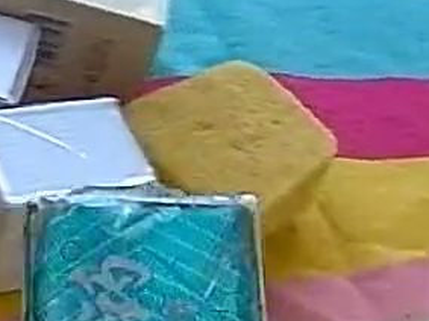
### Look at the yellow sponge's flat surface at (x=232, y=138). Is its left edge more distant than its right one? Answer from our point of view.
no

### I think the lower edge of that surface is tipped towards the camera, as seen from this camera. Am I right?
yes

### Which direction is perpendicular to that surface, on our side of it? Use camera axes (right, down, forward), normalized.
x=0.39, y=-0.66, z=-0.65

